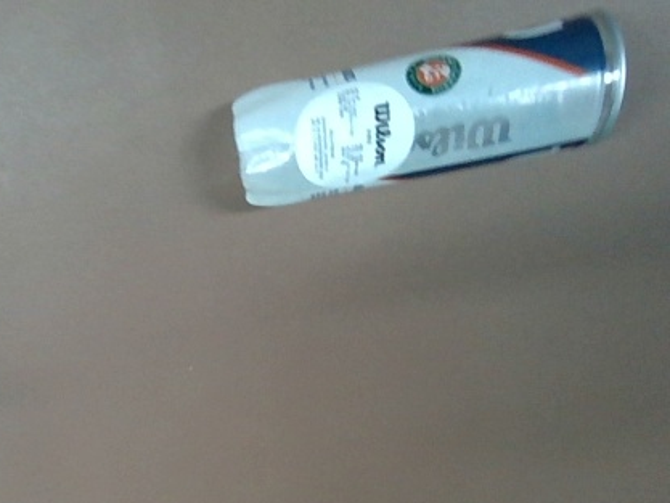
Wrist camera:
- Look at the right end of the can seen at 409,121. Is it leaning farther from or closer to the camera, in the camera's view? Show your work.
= Ends: right 625,74; left 238,158
Axis, left to right (right, down, forward): x=0.98, y=-0.15, z=0.10
Result: farther
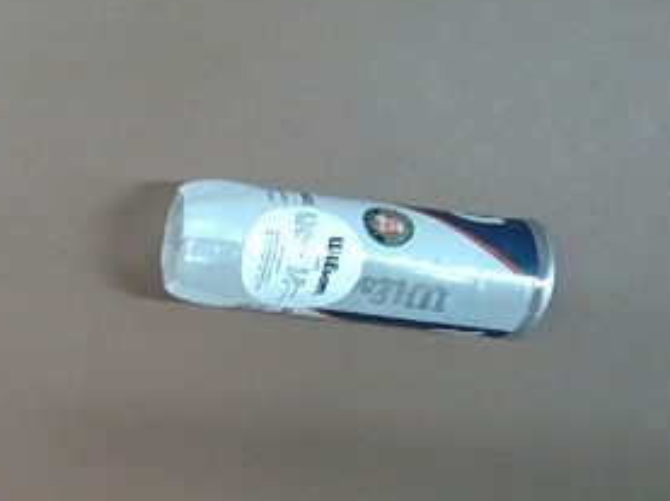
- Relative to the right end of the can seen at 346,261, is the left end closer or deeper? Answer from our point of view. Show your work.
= Ends: left 163,240; right 553,286
Axis, right to left (right, down, forward): x=-0.94, y=-0.13, z=-0.33
Result: closer
